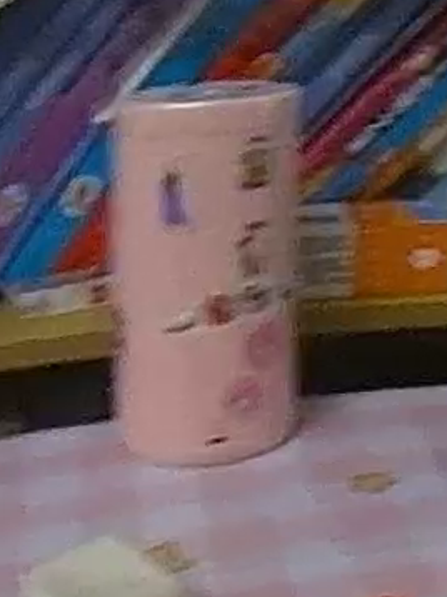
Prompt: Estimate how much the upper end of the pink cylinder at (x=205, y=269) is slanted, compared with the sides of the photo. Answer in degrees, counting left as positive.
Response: -1

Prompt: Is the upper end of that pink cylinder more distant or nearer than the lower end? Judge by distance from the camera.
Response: Nearer

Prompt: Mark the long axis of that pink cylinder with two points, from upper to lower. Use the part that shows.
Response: (x=216, y=73) and (x=206, y=466)

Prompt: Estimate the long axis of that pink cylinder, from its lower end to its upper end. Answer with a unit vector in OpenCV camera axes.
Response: x=-0.02, y=-0.97, z=-0.26

